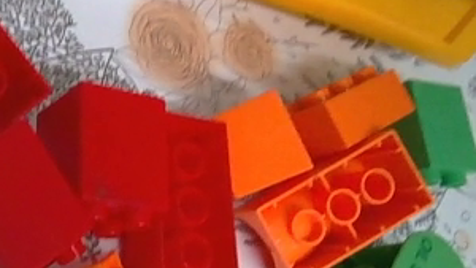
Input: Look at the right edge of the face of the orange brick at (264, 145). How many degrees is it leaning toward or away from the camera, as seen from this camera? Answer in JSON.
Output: {"direction": "away", "degrees": 5}
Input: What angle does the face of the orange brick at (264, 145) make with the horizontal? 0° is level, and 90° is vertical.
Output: 45 deg.
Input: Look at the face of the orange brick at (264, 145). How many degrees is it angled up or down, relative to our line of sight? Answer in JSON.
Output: {"direction": "down", "degrees": 1}
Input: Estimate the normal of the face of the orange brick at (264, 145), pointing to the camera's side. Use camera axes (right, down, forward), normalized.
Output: x=0.06, y=0.00, z=-1.00
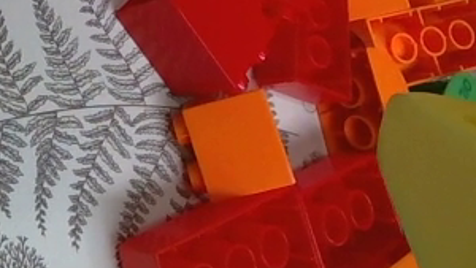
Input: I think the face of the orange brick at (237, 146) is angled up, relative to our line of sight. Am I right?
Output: No.
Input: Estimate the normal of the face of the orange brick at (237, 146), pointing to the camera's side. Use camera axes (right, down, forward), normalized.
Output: x=0.02, y=0.14, z=-0.99
